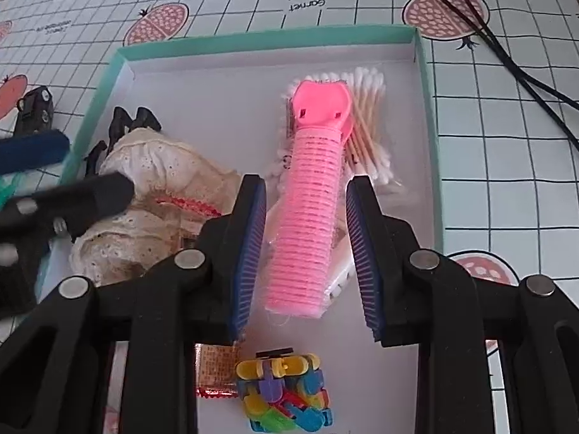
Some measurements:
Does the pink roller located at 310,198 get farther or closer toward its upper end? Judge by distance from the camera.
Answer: farther
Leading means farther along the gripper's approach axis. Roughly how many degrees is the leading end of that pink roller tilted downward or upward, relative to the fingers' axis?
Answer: 40 degrees up
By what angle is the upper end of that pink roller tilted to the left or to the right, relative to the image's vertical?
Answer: 9 degrees right
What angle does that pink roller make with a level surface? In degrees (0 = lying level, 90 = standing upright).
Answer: 2 degrees
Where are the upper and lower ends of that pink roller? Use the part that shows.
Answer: 328,80 and 290,315
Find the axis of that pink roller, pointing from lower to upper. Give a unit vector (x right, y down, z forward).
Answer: x=0.17, y=-0.95, z=0.26
